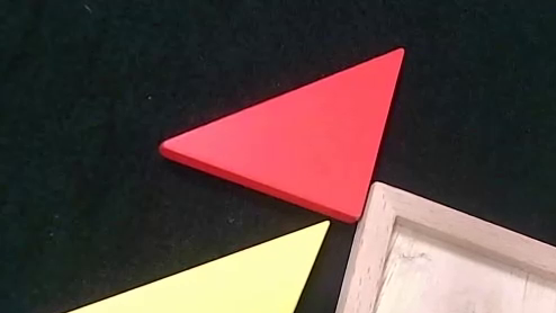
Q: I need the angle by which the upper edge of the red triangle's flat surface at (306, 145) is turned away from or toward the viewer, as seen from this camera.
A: away by 22°
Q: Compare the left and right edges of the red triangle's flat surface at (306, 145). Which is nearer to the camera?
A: left
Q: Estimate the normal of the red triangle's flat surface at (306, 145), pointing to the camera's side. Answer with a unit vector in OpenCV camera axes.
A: x=0.17, y=-0.35, z=-0.92
